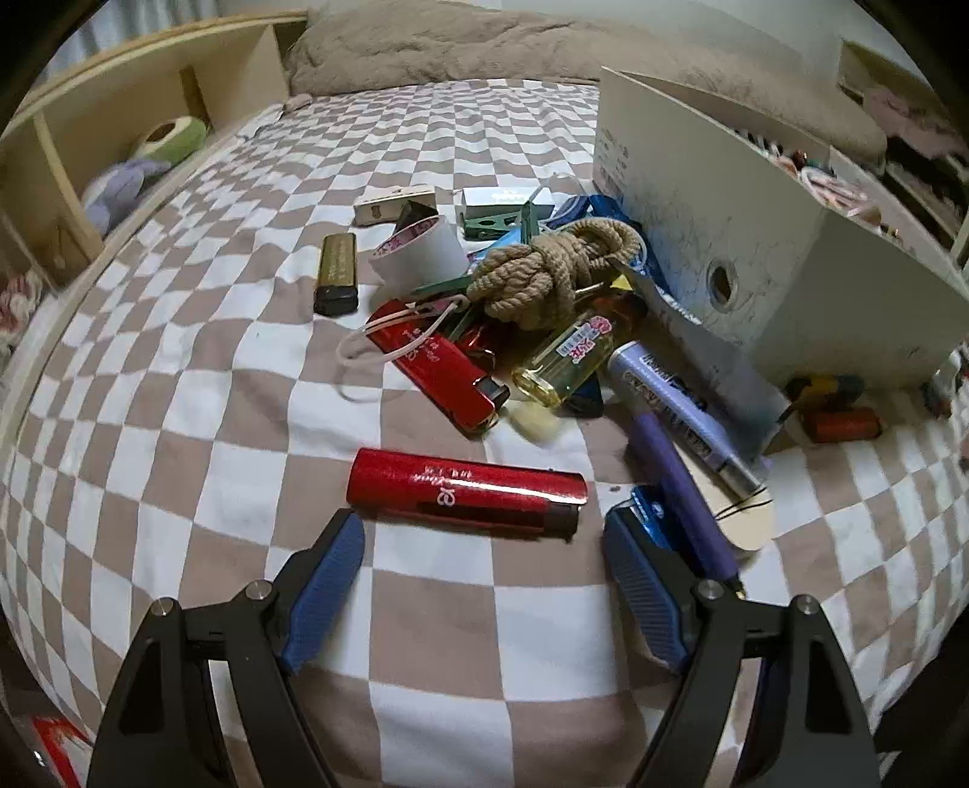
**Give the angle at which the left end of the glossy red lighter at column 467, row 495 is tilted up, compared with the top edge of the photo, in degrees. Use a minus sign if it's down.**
11

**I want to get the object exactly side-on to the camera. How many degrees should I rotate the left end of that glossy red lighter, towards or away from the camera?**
Turn it 3 degrees towards the camera

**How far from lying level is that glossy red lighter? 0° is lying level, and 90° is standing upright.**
1 degree

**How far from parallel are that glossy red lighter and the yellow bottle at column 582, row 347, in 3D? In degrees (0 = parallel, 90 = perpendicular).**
57 degrees

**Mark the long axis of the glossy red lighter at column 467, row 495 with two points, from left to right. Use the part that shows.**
column 350, row 471 and column 585, row 514

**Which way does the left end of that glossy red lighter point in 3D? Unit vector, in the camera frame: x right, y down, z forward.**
(-0.98, -0.17, 0.05)

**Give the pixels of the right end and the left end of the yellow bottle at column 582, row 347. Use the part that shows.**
column 636, row 295 and column 528, row 399

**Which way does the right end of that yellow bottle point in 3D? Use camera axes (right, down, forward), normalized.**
(0.68, -0.59, 0.43)

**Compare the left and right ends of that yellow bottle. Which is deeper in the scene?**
Right

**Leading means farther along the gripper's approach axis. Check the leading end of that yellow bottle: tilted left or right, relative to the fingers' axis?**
Right

